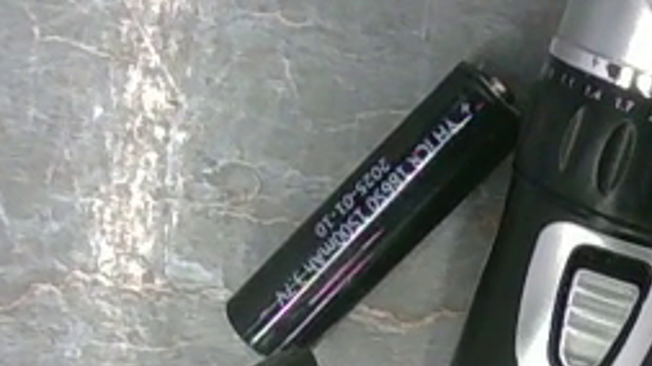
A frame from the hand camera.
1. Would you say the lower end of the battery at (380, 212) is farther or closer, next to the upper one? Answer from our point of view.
Farther
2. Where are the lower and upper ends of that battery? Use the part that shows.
(251, 347) and (503, 83)
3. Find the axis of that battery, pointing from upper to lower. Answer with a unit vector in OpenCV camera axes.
x=-0.65, y=0.72, z=0.24
